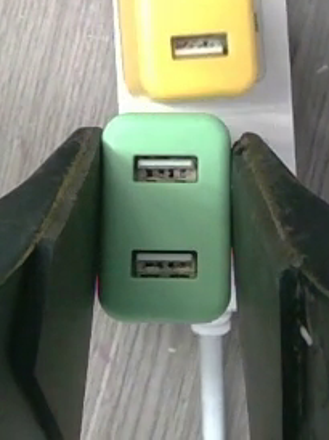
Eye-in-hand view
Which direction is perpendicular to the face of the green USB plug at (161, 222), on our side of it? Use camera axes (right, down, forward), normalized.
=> (0.01, 0.16, -0.99)
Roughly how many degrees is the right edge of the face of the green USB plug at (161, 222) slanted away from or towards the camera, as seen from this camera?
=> 1° away.
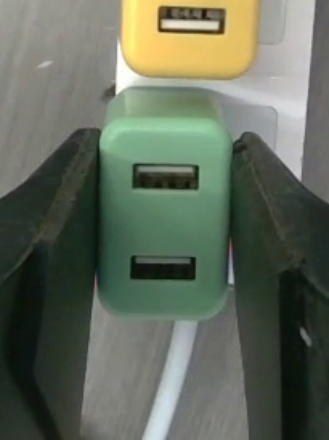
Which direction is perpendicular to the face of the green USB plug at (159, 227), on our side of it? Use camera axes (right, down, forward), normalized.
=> (0.03, 0.31, -0.95)
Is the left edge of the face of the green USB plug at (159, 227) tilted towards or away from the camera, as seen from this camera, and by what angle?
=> 1° towards.
